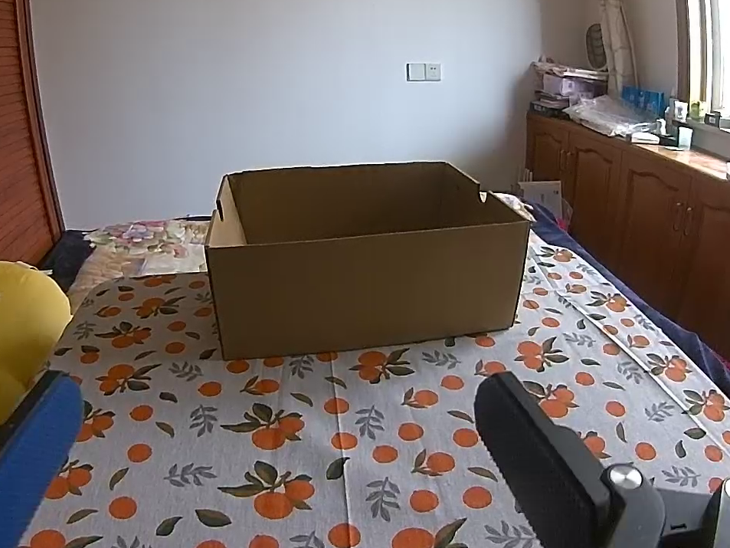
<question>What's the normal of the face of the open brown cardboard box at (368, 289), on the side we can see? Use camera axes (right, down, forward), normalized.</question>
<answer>x=0.21, y=0.49, z=-0.84</answer>
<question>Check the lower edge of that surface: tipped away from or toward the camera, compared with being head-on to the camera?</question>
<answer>away from the camera</answer>
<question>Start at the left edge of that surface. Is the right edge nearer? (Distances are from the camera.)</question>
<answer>no</answer>
